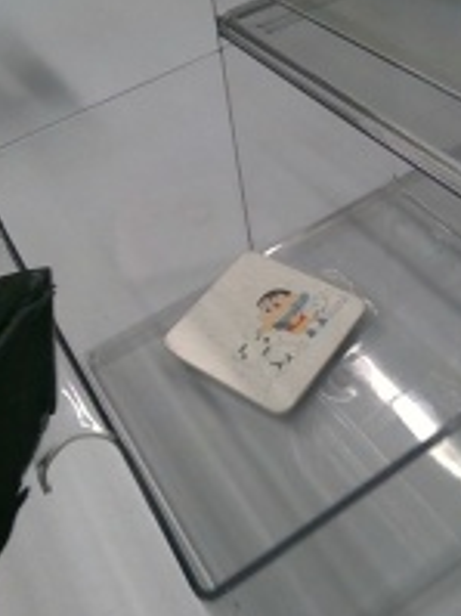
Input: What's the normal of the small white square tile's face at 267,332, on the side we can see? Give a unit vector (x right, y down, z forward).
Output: (-0.27, -0.58, -0.77)
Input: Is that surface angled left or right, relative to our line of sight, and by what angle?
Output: 16 degrees left
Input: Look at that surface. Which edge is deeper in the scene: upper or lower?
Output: The upper edge
